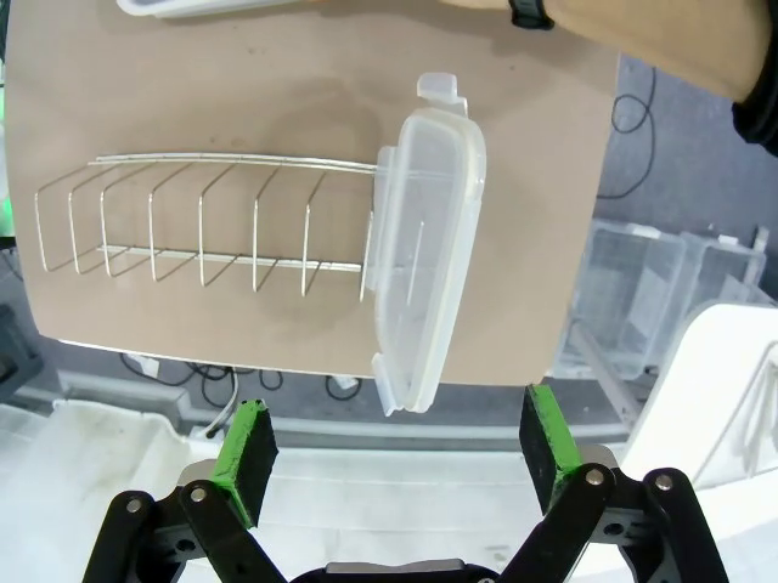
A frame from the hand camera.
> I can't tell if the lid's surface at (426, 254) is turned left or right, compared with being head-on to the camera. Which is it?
Left
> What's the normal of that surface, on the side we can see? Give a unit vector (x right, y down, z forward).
[-0.97, -0.06, -0.22]
